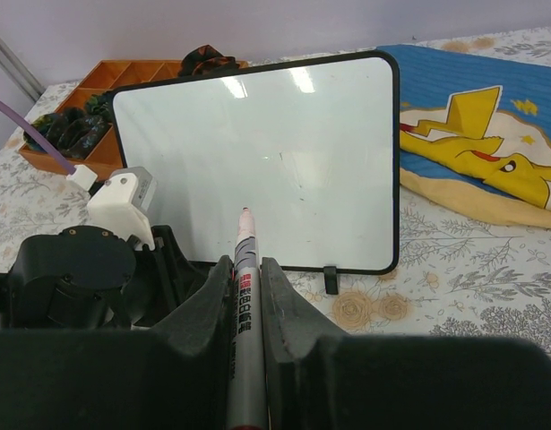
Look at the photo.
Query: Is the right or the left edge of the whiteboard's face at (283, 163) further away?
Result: The left edge
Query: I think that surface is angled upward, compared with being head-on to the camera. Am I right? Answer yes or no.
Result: No
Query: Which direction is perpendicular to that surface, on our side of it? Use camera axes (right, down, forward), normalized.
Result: x=-0.28, y=0.37, z=-0.88
